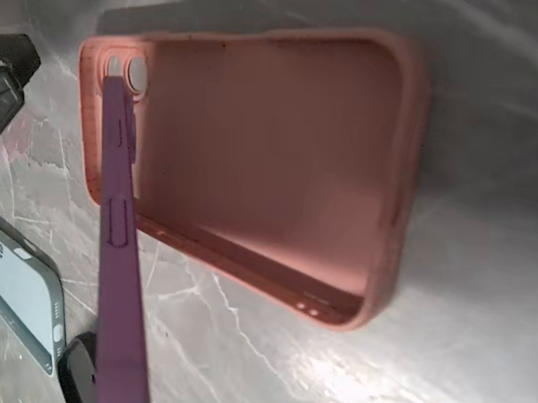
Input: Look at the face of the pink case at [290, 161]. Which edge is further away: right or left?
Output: the left edge
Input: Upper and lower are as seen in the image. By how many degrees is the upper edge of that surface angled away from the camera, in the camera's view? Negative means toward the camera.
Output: -7
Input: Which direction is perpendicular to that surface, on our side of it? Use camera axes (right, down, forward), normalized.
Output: [-0.64, 0.15, -0.76]
